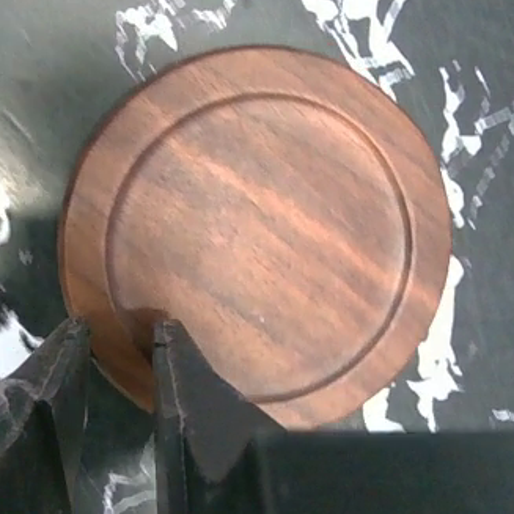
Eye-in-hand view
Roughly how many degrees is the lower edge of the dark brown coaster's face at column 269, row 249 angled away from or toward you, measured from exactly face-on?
away by 12 deg
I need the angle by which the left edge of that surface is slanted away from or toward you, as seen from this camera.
toward by 14 deg
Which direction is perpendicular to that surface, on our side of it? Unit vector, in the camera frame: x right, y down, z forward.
[0.22, 0.21, -0.95]
